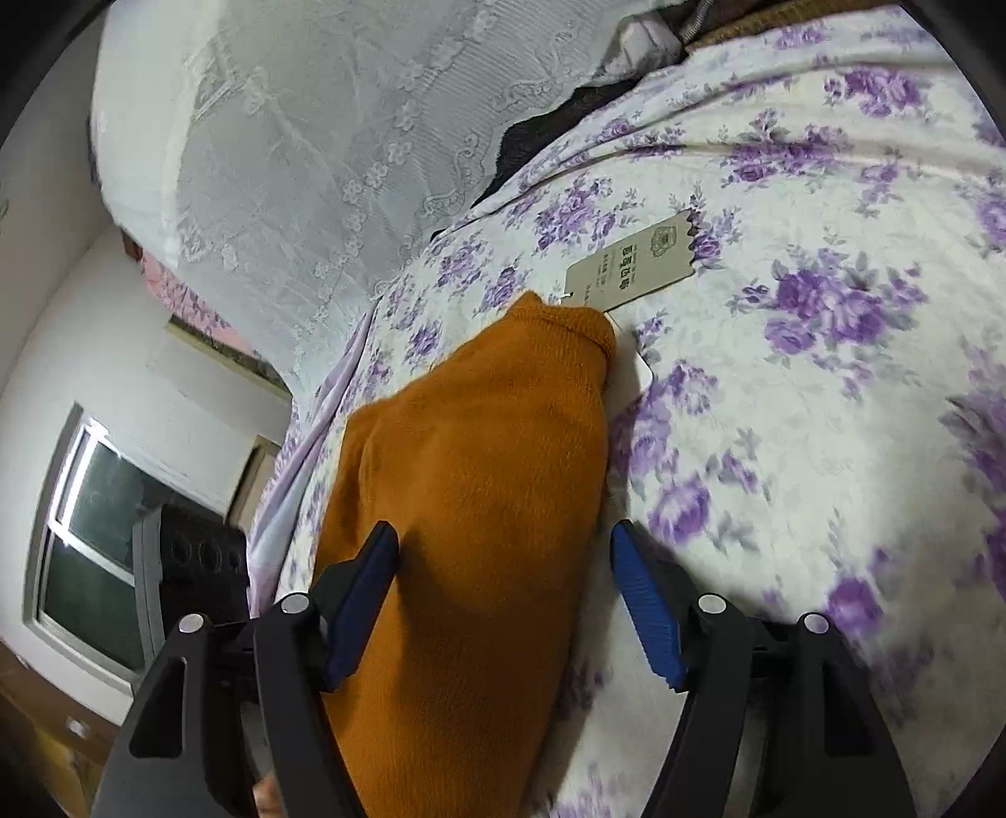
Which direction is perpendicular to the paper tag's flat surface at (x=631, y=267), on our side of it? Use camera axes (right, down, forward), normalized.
[-0.77, -0.41, -0.49]

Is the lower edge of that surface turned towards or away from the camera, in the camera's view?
towards the camera

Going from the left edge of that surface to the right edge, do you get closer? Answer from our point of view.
yes

